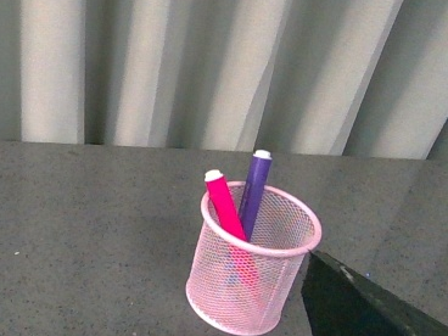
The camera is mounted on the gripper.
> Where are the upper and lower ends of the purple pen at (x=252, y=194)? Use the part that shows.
(x=263, y=150) and (x=242, y=238)
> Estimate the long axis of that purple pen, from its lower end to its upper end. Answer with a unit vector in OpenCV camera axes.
x=0.17, y=-0.91, z=-0.39
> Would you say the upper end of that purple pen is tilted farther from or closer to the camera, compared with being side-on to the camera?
Closer to the camera.
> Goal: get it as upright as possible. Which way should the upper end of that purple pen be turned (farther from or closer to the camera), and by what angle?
Turn it 5 degrees closer to the camera.
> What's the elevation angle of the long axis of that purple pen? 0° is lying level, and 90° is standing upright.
85 degrees.
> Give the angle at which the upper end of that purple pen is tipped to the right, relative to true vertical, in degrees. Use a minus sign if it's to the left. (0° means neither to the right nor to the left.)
-3
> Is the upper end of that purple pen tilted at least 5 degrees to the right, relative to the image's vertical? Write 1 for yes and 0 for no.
1
